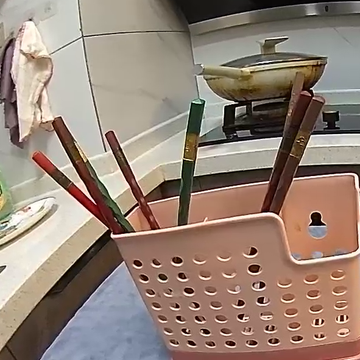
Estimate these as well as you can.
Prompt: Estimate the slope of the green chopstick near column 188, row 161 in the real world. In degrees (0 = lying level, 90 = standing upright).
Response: 65 degrees

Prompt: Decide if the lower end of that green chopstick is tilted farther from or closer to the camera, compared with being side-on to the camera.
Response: farther

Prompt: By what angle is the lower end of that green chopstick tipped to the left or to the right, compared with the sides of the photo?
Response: 7 degrees left

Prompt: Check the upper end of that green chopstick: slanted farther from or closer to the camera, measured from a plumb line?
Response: closer

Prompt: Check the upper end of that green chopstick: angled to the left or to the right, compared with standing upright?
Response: right

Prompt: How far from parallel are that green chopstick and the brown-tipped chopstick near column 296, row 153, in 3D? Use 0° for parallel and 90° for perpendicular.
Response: 7 degrees

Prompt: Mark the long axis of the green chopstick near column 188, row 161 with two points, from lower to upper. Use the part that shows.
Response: column 182, row 225 and column 198, row 98

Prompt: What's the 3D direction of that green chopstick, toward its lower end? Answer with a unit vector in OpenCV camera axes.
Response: (-0.05, 0.86, 0.51)

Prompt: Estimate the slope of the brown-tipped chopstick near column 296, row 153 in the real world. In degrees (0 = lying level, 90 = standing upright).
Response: 63 degrees

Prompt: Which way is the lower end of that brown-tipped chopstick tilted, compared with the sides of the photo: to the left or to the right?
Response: left

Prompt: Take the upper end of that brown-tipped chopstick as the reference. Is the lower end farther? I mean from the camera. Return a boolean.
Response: true

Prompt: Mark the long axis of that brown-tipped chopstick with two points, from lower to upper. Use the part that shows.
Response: column 273, row 212 and column 320, row 95

